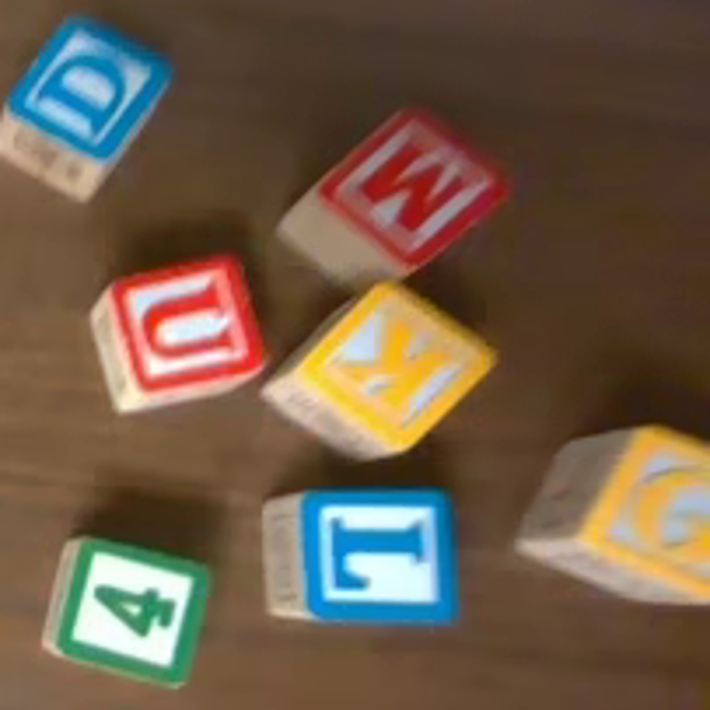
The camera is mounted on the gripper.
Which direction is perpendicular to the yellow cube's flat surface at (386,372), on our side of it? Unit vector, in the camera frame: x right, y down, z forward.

[0.30, -0.18, -0.94]

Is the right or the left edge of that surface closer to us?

left

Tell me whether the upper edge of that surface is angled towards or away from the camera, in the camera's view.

away

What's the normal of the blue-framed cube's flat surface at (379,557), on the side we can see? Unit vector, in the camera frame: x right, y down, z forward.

[0.30, -0.19, -0.93]

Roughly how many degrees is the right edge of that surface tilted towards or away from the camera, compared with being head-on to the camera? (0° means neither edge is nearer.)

away by 19°

